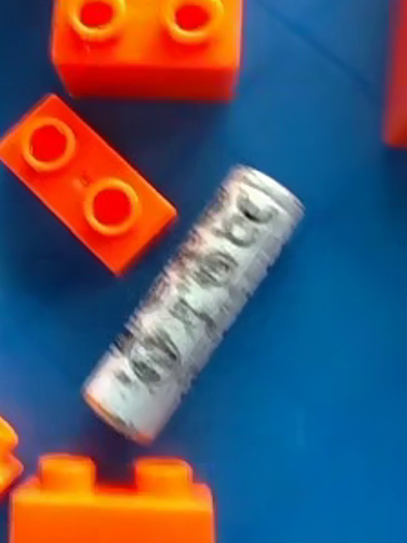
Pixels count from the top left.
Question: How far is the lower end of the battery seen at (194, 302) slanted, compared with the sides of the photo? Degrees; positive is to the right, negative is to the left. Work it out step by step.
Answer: Ends: lower (111, 425); upper (275, 181)
Result: -34

